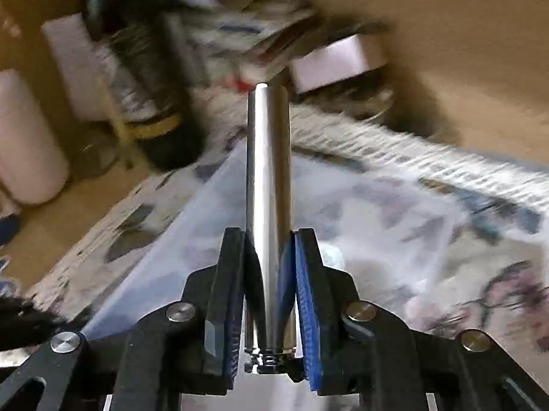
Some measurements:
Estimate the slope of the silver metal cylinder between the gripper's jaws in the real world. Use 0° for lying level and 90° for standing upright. 13 deg
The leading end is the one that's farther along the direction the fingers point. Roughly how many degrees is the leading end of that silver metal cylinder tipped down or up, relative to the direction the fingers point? 40 deg up
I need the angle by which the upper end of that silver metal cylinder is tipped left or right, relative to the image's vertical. 1 deg left
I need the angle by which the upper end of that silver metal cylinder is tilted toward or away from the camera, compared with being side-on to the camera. 27 deg away from the camera
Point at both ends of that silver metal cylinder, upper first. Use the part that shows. x=267, y=83 and x=271, y=373
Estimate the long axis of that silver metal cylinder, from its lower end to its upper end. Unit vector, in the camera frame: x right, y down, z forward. x=-0.02, y=-0.89, z=0.45
